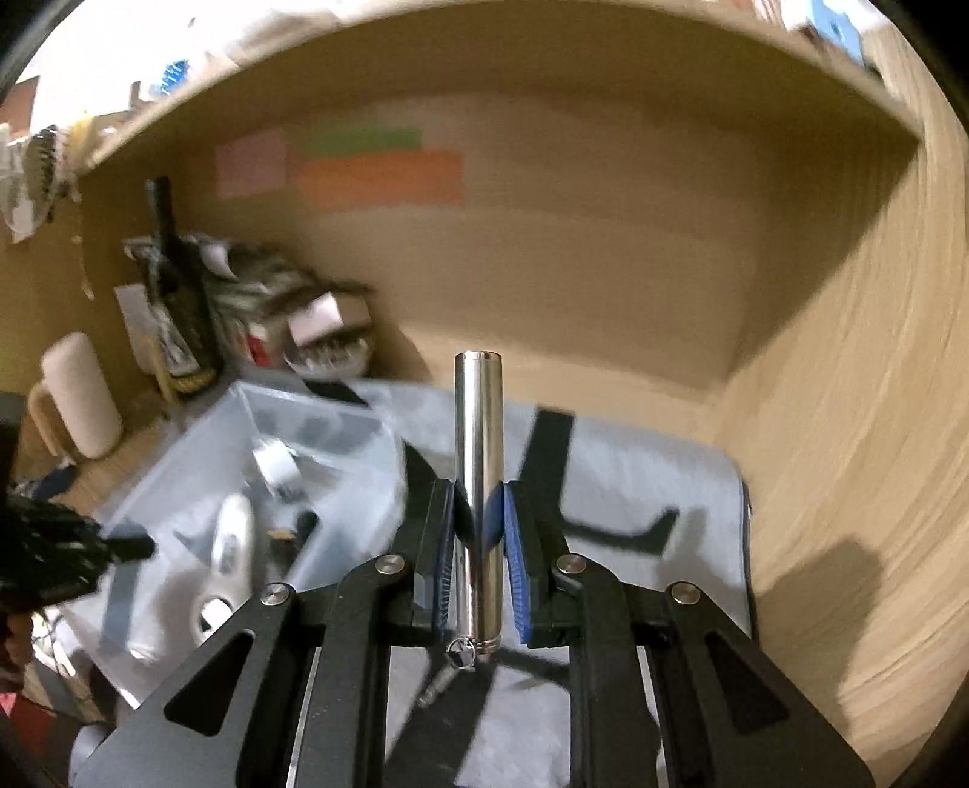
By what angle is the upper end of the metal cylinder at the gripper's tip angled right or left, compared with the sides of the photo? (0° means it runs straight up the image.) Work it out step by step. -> Ends: upper (480,351); lower (477,654)
Result: 1 deg right
